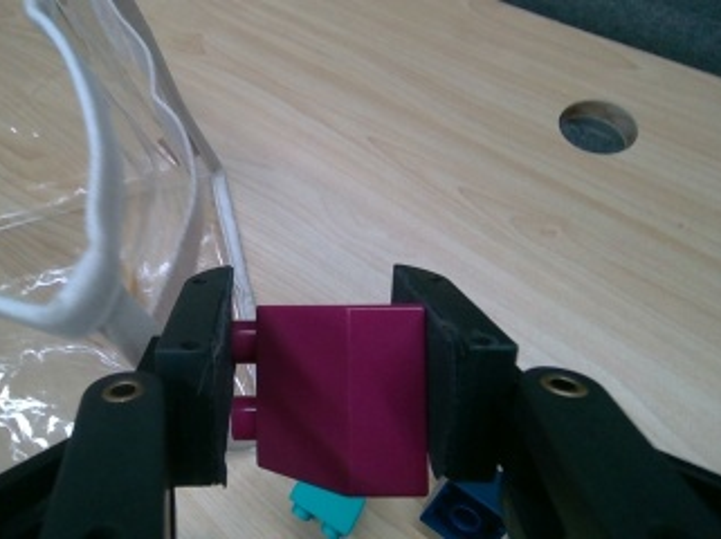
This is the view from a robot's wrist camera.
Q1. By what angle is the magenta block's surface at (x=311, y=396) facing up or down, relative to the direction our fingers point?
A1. up by 18 deg

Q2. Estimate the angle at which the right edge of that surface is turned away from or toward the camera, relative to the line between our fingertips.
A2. toward by 26 deg

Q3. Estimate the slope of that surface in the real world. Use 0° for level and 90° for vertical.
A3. 32 deg

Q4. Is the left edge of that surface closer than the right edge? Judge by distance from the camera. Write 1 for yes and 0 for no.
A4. 0

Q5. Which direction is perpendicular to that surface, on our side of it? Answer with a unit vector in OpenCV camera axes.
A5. (-0.26, 0.00, -0.96)

